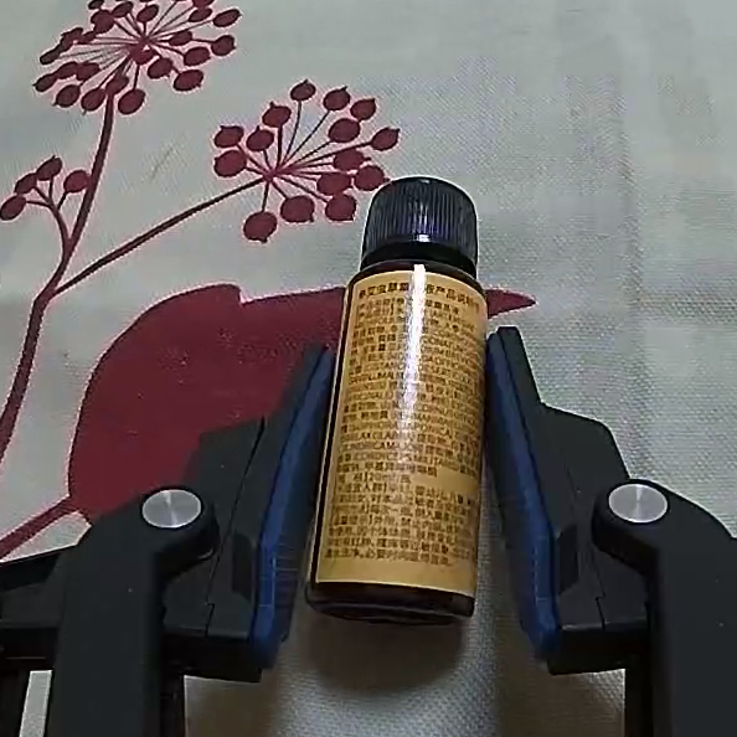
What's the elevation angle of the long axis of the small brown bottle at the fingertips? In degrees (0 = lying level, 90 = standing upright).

1 degree

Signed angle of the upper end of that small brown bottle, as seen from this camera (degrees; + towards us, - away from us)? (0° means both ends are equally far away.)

-25

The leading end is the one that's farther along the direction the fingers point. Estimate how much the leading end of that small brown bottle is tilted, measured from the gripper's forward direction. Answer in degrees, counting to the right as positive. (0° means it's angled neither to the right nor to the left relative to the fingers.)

4

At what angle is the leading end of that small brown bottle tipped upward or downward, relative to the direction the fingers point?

35 degrees upward

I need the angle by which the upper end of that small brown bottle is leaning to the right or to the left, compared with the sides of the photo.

4 degrees to the right

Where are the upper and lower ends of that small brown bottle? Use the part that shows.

column 421, row 177 and column 394, row 621

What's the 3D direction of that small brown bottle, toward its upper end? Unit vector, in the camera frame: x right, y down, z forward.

x=0.08, y=-0.90, z=0.42

